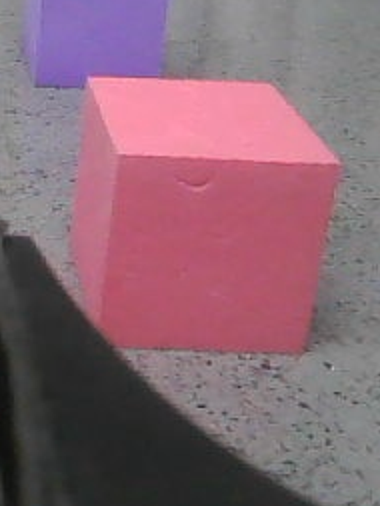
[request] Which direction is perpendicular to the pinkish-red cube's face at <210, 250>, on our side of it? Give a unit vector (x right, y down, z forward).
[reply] x=0.18, y=0.51, z=-0.84
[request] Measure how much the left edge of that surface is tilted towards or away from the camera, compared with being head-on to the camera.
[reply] Towards by 13°.
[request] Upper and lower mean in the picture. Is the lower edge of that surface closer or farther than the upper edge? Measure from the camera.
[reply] Farther.
